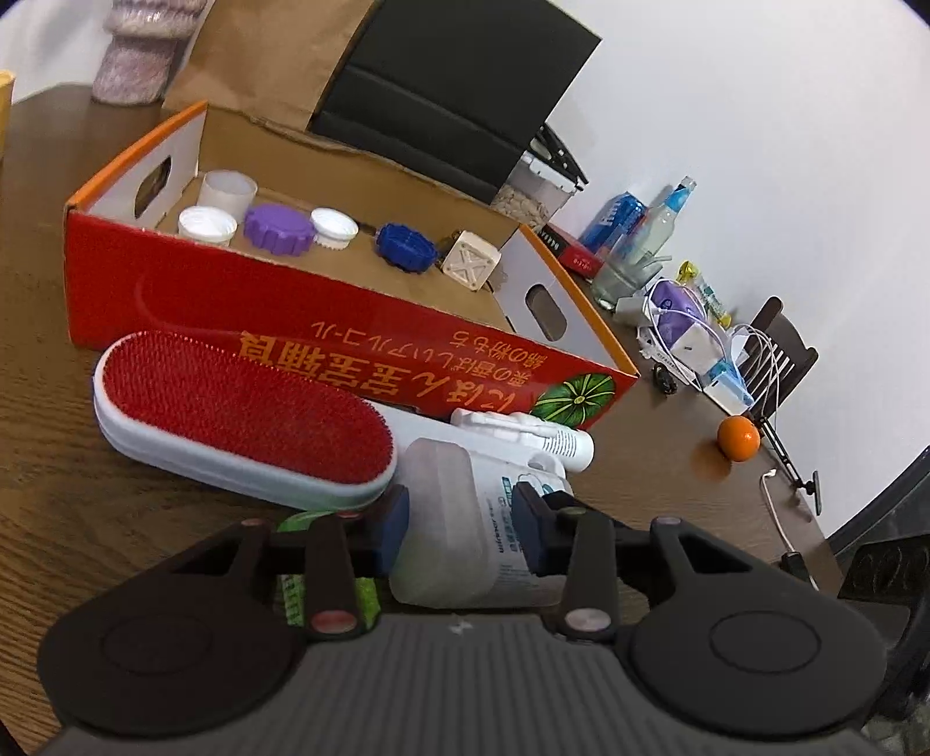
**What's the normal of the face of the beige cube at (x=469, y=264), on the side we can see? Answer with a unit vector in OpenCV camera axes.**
[-0.13, 0.51, -0.85]

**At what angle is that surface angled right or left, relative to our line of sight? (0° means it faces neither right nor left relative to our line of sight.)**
left by 7 degrees

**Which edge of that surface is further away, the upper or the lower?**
lower

